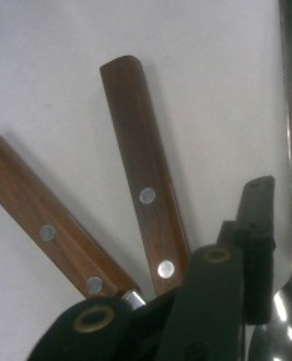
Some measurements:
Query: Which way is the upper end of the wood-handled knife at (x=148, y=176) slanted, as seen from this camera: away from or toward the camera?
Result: away
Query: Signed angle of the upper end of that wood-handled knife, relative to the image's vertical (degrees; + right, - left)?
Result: -14
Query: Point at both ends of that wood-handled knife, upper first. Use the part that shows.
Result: (x=118, y=56) and (x=176, y=289)
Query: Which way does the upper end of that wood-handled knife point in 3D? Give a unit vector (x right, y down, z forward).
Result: [-0.21, -0.91, 0.37]
